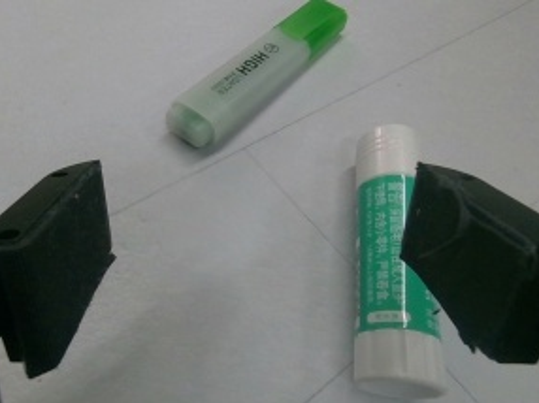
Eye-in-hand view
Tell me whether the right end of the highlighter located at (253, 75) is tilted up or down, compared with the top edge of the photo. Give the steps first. Ends: right (341, 6); left (175, 137)
Result: up
